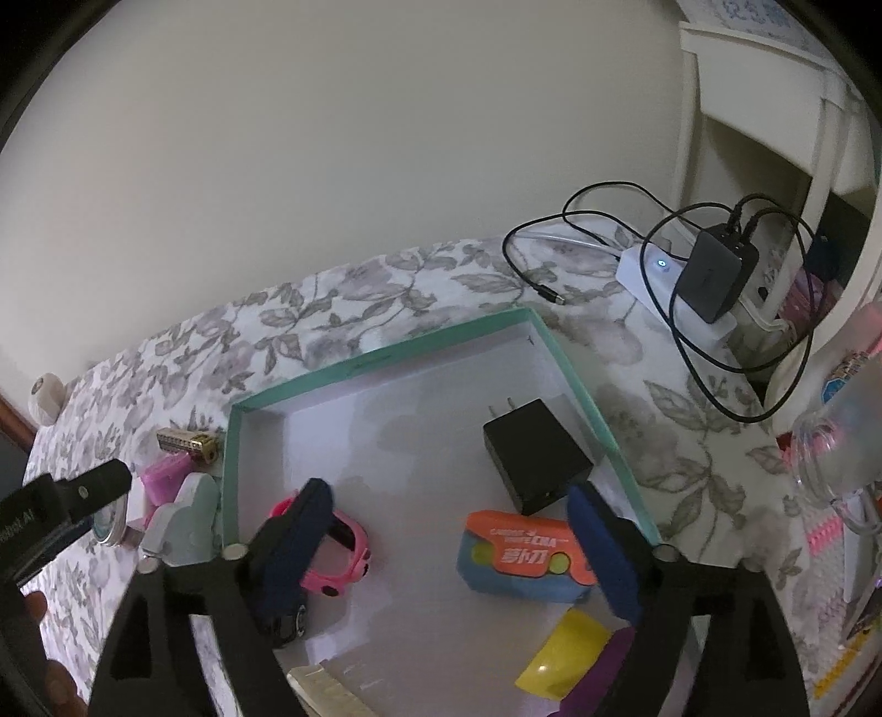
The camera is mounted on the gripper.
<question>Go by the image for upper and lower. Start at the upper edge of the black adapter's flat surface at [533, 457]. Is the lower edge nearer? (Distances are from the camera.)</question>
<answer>Yes</answer>
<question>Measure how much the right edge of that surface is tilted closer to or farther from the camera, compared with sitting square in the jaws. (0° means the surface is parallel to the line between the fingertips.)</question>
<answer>Closer to the camera by 8 deg</answer>
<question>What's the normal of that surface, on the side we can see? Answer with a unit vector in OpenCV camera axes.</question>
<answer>(-0.15, -0.65, -0.74)</answer>
